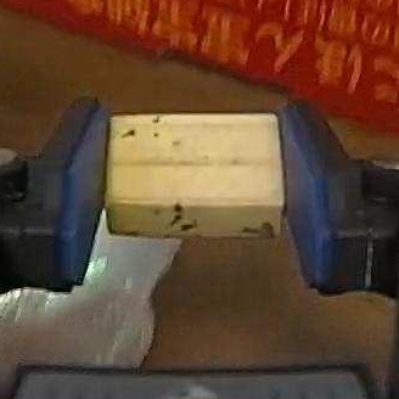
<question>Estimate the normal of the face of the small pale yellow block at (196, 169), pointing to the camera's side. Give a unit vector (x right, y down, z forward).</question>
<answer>(0.02, -0.68, -0.73)</answer>
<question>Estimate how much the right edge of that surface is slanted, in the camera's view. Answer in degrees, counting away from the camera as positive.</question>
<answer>1</answer>
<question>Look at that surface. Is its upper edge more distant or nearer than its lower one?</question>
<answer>more distant</answer>
